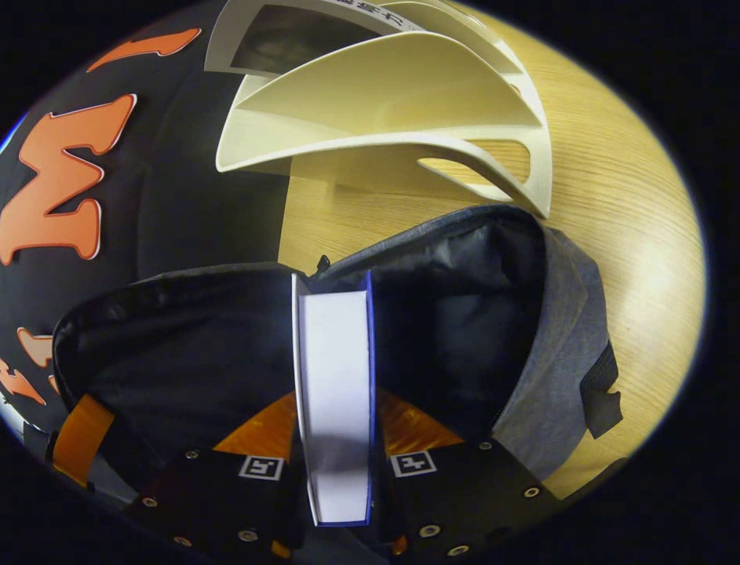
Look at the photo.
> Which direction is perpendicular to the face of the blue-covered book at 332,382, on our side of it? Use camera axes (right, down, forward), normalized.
[0.09, -0.17, -0.98]
